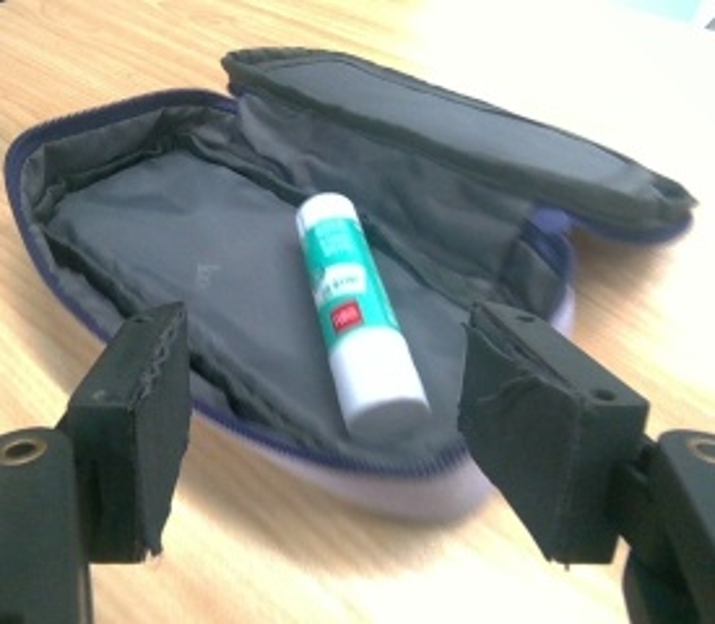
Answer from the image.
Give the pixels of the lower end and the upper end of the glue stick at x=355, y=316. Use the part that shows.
x=393, y=440 and x=318, y=194
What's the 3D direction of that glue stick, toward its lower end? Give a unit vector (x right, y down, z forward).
x=0.23, y=0.76, z=-0.60
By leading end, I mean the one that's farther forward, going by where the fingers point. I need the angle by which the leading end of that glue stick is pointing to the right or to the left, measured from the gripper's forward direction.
10° to the left
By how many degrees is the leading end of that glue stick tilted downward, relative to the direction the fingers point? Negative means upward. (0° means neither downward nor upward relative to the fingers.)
-32
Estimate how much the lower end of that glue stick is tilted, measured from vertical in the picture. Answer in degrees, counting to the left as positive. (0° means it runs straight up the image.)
-17
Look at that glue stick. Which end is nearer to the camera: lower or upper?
the lower end
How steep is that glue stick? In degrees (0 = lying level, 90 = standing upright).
1°
